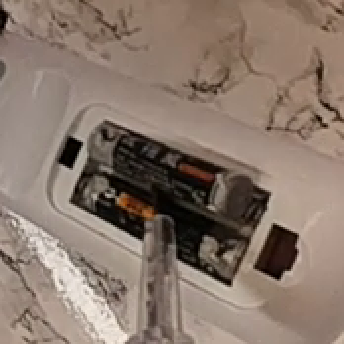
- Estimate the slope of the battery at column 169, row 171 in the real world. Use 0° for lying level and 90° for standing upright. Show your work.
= Ends: right column 249, row 203; left column 89, row 137
Axis, left to right (right, down, forward): x=0.83, y=0.34, z=-0.44
Up: x=-0.36, y=-0.18, z=-0.92
Result: 2 deg
